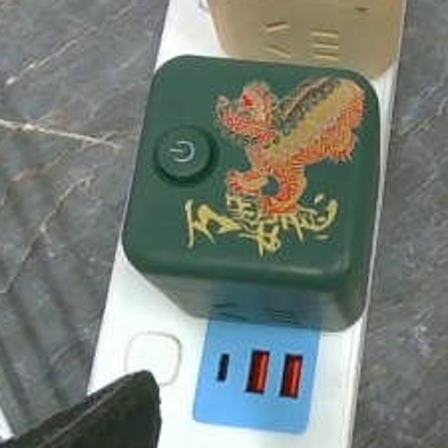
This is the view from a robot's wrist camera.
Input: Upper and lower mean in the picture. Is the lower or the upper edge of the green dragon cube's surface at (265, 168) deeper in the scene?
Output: Upper
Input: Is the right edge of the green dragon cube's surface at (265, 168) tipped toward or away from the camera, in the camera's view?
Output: Toward
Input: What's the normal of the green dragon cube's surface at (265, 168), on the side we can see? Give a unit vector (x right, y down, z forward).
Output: (-0.19, -0.31, -0.93)
